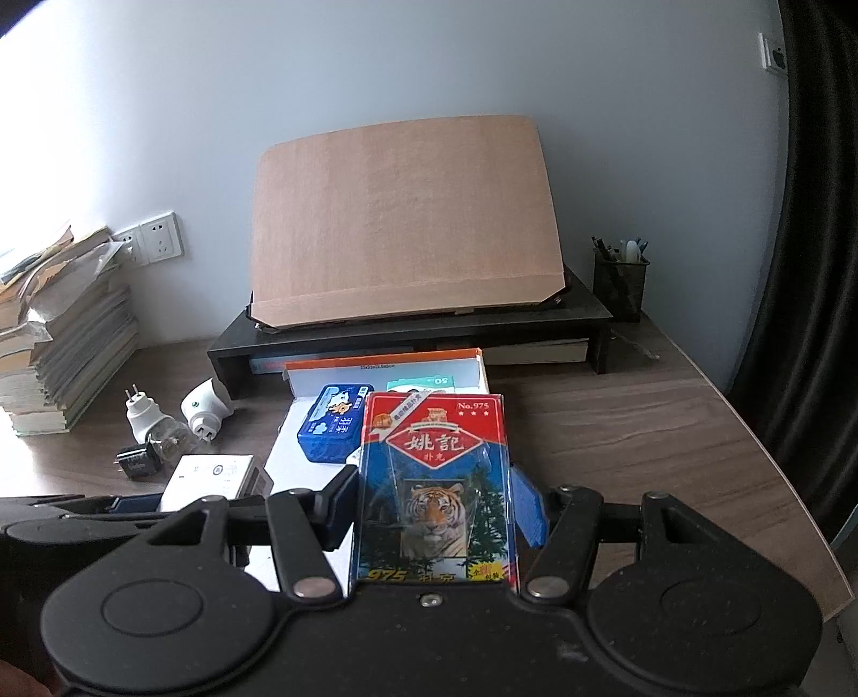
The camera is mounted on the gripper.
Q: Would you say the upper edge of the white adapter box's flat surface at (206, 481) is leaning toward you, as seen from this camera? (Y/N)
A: N
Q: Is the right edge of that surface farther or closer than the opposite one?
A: closer
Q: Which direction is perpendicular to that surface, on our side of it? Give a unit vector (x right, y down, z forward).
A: (-0.18, -0.79, -0.59)
